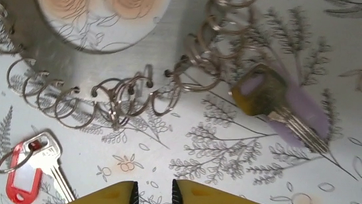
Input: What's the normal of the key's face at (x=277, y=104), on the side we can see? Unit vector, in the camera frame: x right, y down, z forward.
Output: [-0.13, 0.18, -0.97]
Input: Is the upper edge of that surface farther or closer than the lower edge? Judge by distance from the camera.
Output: closer
